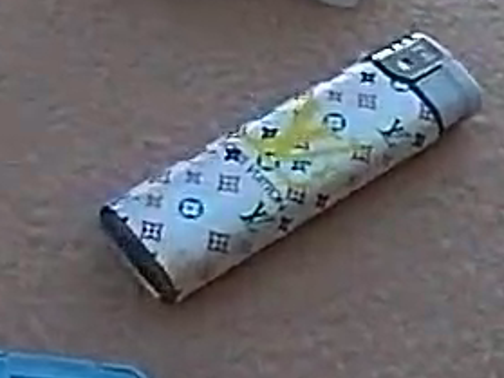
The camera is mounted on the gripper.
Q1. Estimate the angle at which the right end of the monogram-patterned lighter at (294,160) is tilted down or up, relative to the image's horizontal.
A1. up by 31 deg

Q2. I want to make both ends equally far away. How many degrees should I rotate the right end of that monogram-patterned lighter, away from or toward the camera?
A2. turn it toward the camera by 30 deg

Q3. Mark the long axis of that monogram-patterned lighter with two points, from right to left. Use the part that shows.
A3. (464,59) and (126,265)

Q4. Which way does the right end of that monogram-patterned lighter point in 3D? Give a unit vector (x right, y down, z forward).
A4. [0.76, -0.47, 0.44]

